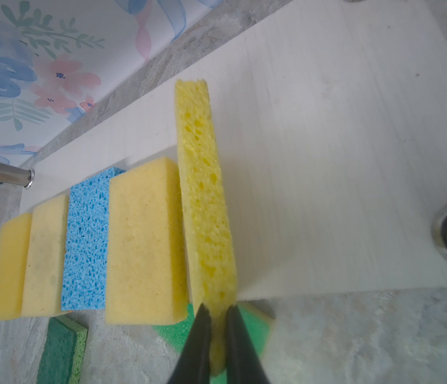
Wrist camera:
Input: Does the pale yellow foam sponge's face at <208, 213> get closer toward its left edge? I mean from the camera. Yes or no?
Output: Yes.
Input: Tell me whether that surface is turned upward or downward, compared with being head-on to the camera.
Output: Up.
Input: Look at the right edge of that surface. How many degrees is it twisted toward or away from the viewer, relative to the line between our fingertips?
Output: Away by 13 degrees.
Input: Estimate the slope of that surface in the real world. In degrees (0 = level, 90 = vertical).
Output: 43 degrees.
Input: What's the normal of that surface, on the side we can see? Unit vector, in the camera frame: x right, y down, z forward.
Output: [0.25, -0.29, -0.92]
